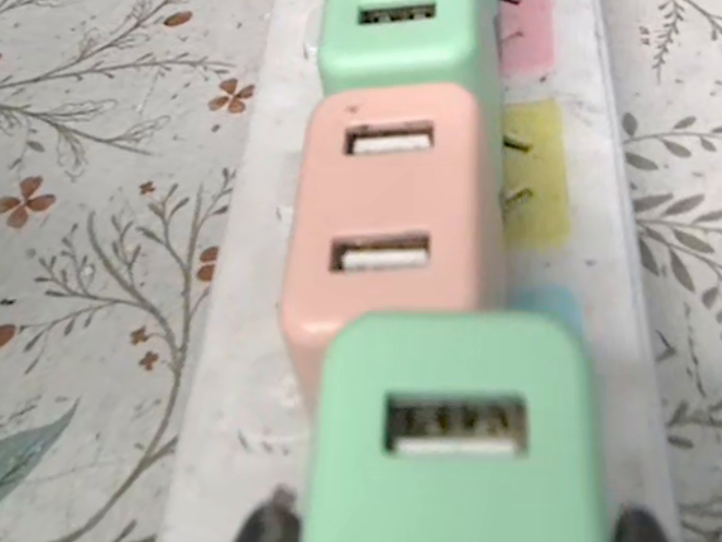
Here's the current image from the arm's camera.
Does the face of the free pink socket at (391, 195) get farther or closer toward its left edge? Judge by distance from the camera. Farther
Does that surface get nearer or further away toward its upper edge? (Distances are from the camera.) Further away
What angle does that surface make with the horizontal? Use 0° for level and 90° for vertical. 2 deg
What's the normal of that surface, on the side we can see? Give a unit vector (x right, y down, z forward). [-0.19, -0.56, -0.81]
